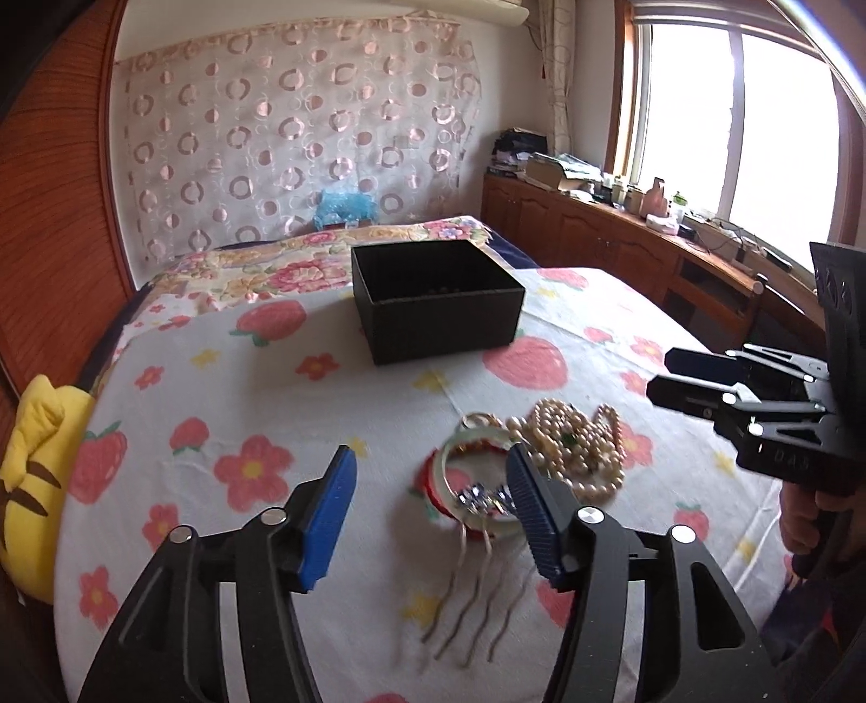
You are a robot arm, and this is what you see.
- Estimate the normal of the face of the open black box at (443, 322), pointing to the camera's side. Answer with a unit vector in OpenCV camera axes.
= x=0.32, y=0.59, z=-0.74
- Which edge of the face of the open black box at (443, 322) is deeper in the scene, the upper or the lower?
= The lower edge.
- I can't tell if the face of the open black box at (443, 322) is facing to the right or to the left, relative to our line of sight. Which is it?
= To the right.
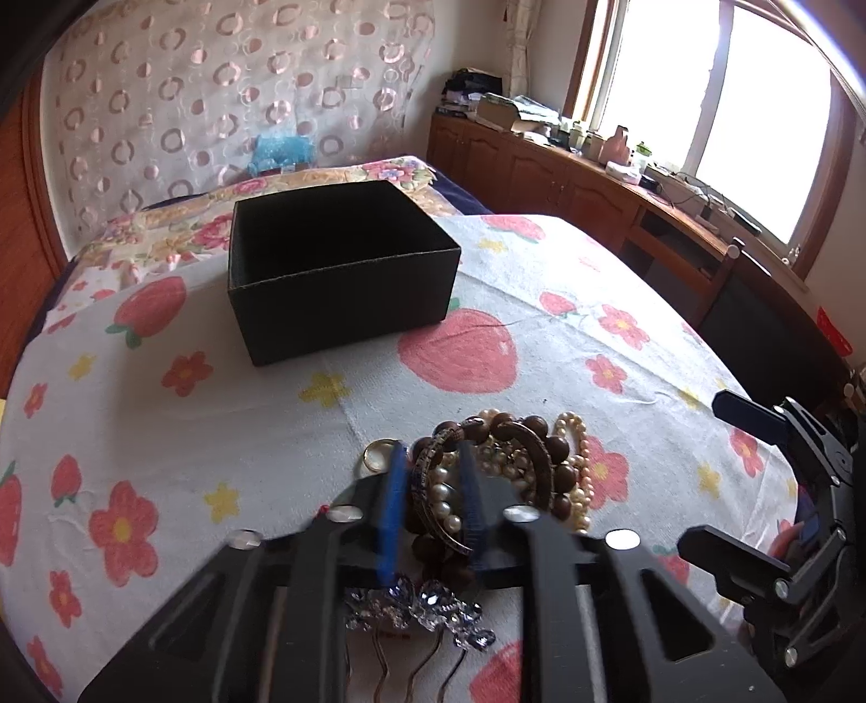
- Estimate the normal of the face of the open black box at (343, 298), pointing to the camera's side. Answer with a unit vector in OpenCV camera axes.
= x=0.44, y=0.70, z=-0.57
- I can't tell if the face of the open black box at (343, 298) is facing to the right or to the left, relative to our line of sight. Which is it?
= To the right.
